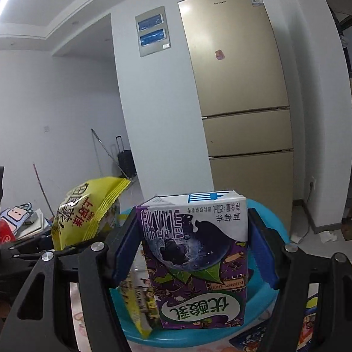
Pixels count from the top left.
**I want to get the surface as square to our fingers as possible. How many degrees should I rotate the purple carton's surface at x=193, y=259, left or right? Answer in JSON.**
{"turn": "right", "degrees": 4}

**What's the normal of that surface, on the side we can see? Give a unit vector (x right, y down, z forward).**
(-0.14, 0.02, -0.99)

